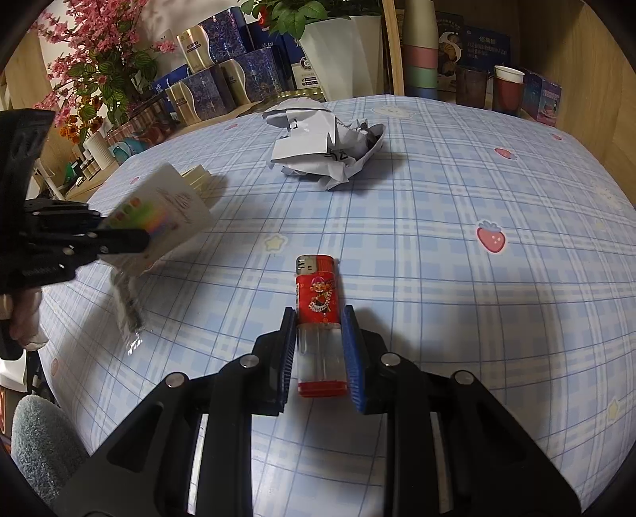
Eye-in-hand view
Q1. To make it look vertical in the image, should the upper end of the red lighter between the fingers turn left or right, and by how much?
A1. turn it right by 3 degrees

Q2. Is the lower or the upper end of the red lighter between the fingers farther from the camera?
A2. the upper end

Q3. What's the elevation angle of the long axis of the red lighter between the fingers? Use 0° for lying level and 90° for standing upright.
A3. 2 degrees

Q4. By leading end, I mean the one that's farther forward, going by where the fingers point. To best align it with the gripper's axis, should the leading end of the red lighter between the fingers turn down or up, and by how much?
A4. turn it down by 38 degrees

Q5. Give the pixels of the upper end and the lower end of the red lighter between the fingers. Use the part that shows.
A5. (314, 254) and (322, 397)

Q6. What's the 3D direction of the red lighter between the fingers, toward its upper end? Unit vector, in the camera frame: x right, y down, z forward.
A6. [-0.05, -0.80, 0.59]

